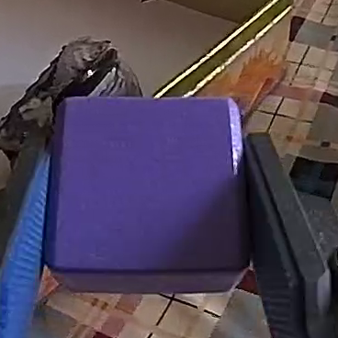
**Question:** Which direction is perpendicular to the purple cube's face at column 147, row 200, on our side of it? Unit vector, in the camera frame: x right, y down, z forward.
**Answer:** x=0.01, y=-0.38, z=-0.93

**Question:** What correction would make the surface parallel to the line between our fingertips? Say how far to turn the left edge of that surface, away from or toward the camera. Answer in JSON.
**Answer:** {"turn": "toward", "degrees": 2}

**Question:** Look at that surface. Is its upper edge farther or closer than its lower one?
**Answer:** farther

